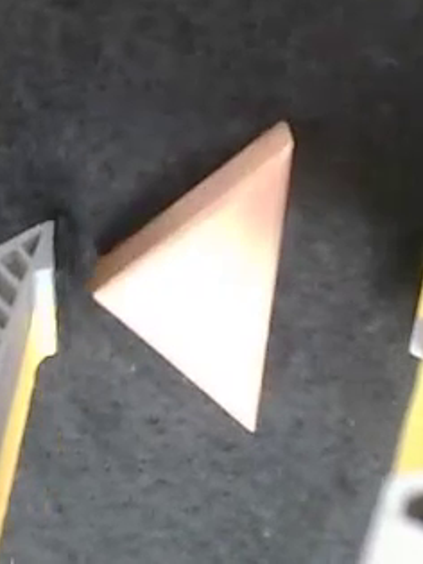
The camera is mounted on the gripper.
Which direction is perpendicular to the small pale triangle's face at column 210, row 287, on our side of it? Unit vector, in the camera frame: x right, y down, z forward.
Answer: [0.08, 0.61, -0.79]
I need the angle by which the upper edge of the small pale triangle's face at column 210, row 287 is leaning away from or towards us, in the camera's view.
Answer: towards us by 38°
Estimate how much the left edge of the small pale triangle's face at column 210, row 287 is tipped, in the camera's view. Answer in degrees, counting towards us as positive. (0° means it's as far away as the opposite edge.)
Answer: 6
